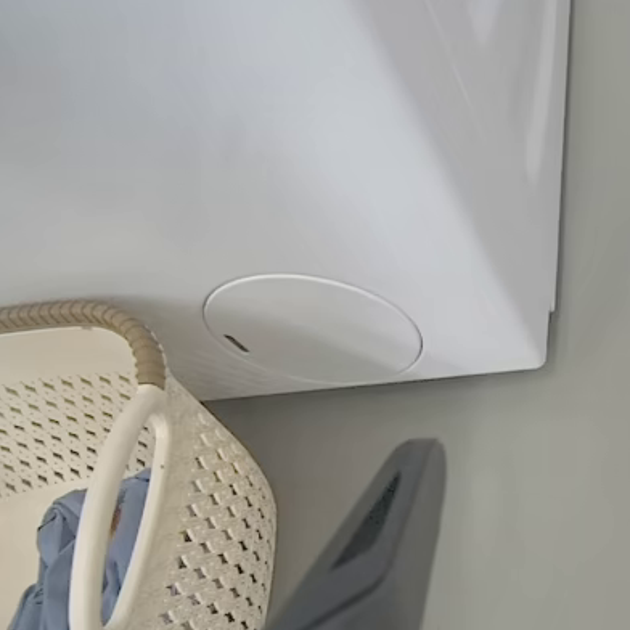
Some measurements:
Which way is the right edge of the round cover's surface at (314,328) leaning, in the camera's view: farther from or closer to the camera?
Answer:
closer
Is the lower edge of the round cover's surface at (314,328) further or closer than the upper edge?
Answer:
further
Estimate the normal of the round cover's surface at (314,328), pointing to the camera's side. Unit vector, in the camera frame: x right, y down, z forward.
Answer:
[-0.17, 0.84, -0.51]
